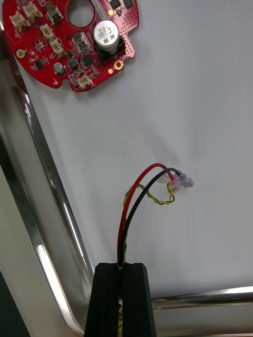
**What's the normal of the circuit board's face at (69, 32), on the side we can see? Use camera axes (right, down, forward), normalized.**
(-0.01, 0.17, -0.98)

